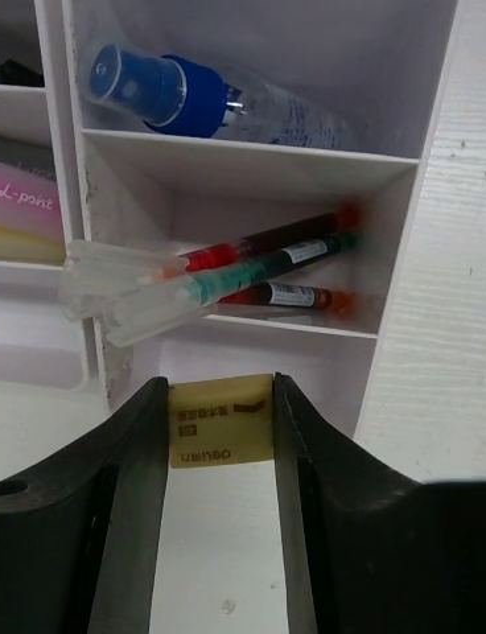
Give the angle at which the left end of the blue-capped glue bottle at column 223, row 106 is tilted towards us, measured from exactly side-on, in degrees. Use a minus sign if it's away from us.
50
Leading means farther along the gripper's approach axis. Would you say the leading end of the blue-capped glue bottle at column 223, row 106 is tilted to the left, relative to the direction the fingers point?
no
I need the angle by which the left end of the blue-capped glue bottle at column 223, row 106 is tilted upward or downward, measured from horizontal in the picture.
13 degrees up
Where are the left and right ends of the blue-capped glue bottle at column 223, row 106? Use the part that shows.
column 78, row 73 and column 361, row 138
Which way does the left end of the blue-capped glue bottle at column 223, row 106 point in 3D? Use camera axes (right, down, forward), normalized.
(-0.66, 0.14, -0.74)
